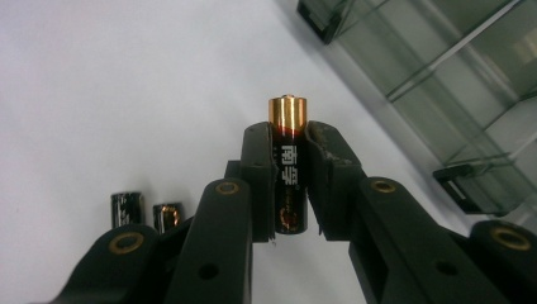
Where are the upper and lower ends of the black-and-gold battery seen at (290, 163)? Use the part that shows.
(288, 95) and (292, 233)

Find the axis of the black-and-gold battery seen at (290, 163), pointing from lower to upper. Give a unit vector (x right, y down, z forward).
x=-0.03, y=-0.99, z=-0.10

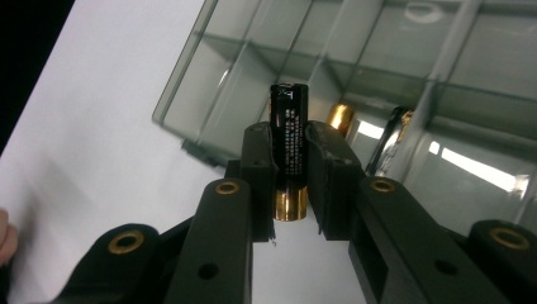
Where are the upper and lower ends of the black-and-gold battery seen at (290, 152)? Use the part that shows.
(286, 83) and (294, 220)

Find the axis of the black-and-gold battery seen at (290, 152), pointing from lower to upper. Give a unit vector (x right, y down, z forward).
x=-0.07, y=-0.97, z=-0.22

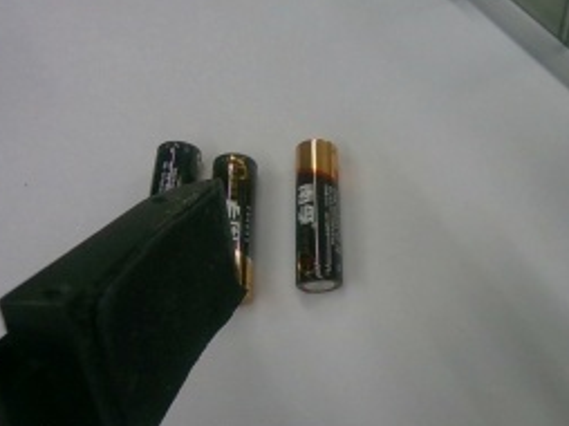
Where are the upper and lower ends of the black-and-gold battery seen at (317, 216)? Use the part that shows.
(315, 140) and (319, 292)

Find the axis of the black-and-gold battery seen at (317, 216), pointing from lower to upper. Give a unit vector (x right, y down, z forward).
x=0.00, y=-0.92, z=0.39

